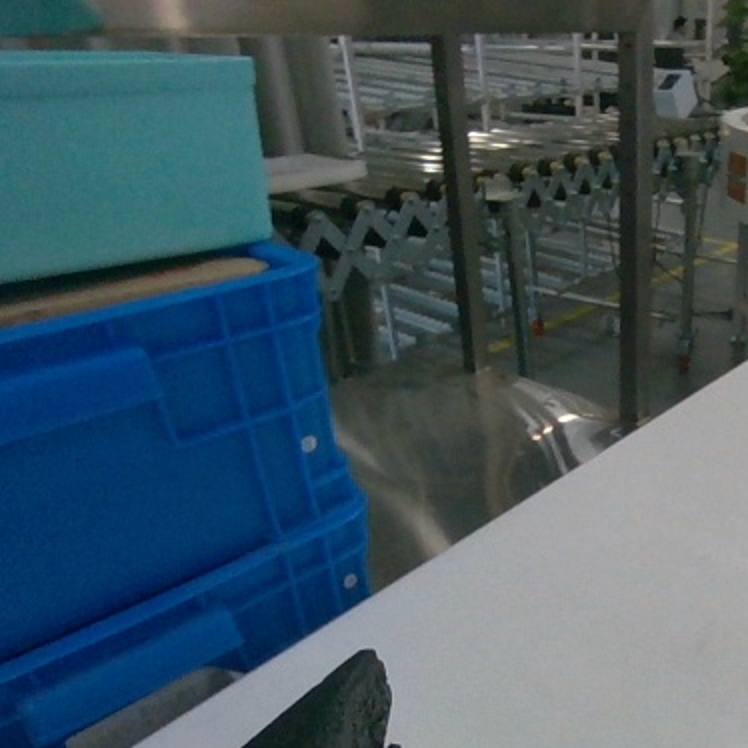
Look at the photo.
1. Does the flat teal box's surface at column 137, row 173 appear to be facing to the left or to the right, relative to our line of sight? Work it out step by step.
Normal (right, down, forward): [0.46, 0.30, -0.84]
Result: to the right
